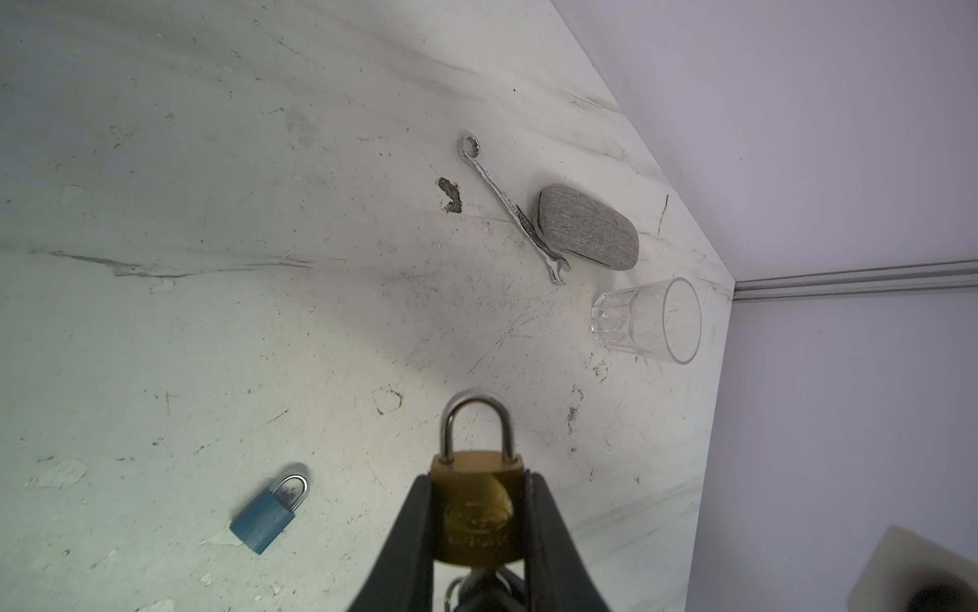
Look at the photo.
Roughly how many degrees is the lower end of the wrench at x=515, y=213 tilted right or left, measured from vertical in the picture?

38 degrees right.

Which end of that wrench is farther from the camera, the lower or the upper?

Lower.

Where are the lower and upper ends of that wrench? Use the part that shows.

x=568, y=281 and x=459, y=141

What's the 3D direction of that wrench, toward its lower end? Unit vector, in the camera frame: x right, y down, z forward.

x=0.64, y=0.62, z=0.45

